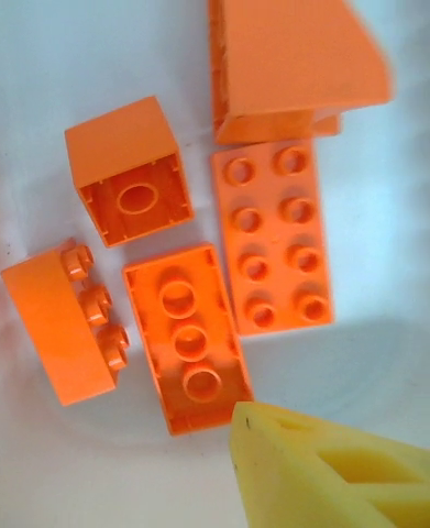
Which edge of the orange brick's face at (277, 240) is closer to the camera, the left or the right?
Left.
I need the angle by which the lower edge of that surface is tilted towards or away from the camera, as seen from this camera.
7° away.
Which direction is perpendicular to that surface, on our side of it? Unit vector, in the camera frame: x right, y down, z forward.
(0.19, 0.17, -0.97)
